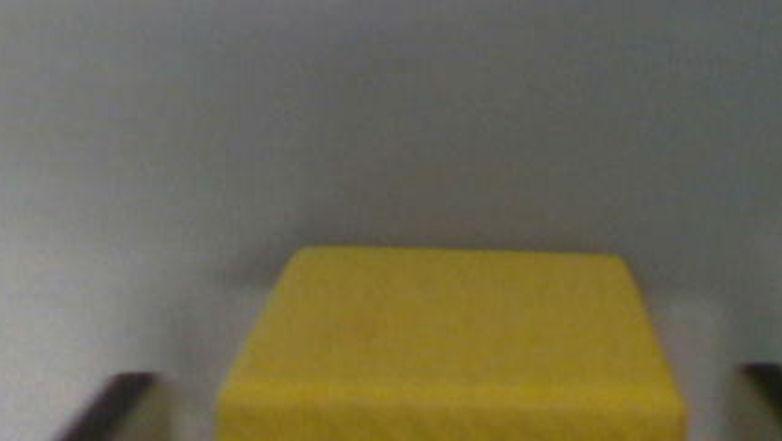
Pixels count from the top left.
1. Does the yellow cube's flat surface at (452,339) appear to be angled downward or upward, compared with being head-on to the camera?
up
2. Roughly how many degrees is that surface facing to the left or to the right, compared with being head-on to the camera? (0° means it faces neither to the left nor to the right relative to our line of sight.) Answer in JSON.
{"direction": "right", "degrees": 3}
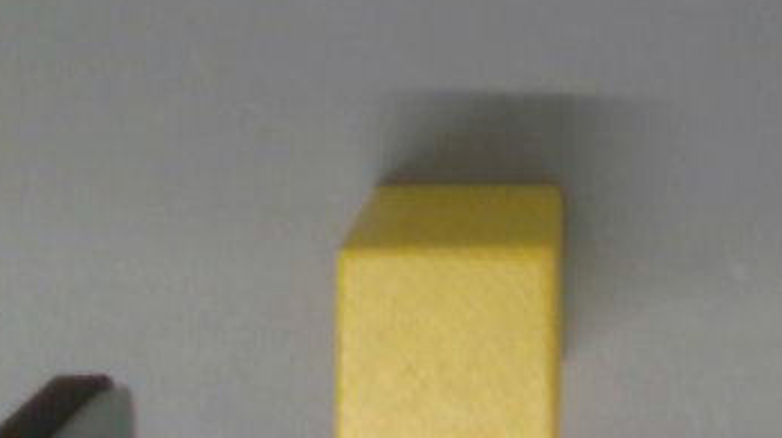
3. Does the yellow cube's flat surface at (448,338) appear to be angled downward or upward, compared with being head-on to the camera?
down
